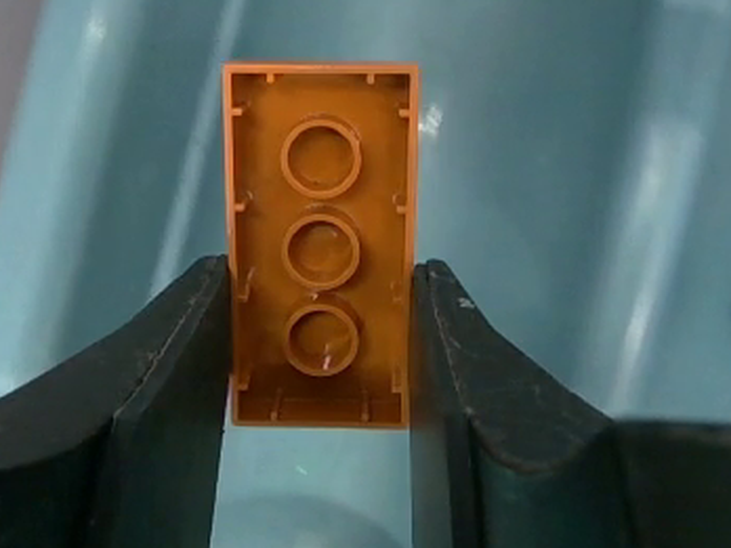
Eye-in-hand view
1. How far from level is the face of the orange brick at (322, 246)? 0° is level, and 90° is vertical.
18 deg
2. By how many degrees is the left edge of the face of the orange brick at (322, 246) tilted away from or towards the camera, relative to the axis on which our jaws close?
0 deg
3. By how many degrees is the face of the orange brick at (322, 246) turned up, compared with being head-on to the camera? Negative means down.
-10
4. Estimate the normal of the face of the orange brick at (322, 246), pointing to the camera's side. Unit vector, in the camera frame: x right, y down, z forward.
[0.03, 0.20, -0.98]
